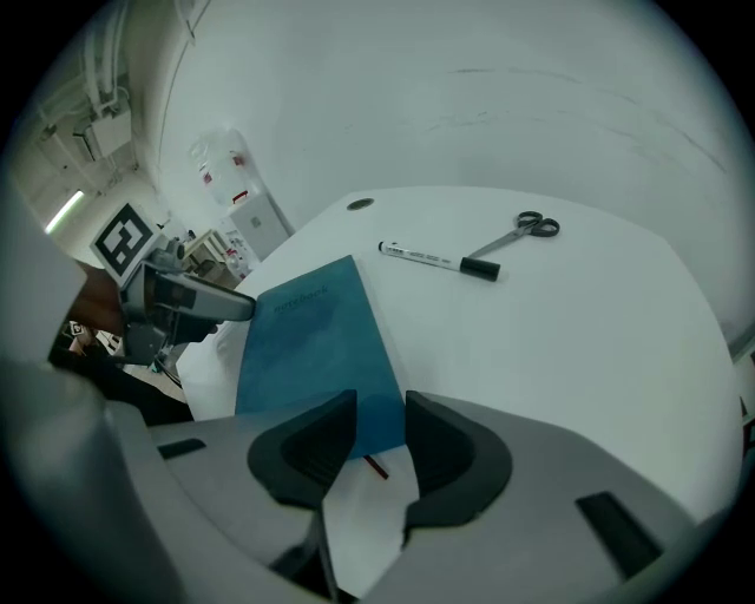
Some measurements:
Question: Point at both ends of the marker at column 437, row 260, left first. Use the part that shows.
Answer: column 378, row 249 and column 498, row 274

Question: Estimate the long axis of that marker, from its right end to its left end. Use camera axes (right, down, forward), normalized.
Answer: [-0.78, -0.29, 0.55]

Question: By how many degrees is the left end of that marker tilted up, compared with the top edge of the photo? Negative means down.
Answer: 12

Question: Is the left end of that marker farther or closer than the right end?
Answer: Farther.

